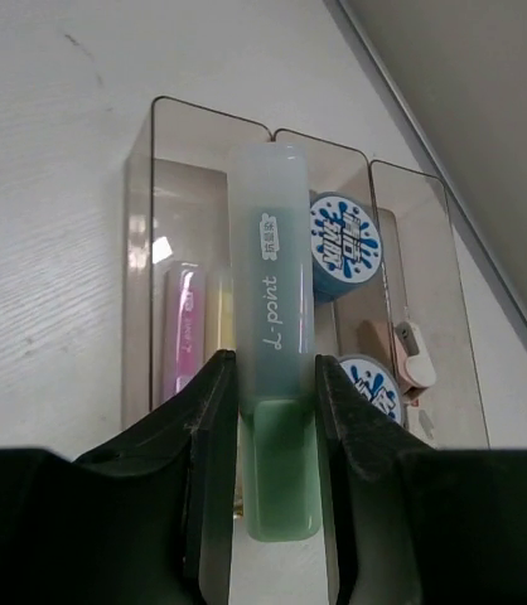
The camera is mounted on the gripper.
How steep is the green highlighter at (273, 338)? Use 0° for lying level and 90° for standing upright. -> 14°
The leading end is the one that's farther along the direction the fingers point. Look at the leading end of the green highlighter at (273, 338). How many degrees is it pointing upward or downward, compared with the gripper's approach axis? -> 39° up
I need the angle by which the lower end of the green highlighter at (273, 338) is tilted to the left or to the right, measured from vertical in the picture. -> 2° right
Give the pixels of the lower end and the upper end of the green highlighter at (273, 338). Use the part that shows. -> (282, 540) and (265, 143)
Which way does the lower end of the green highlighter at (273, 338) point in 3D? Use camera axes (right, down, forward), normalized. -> [0.04, 1.00, -0.02]
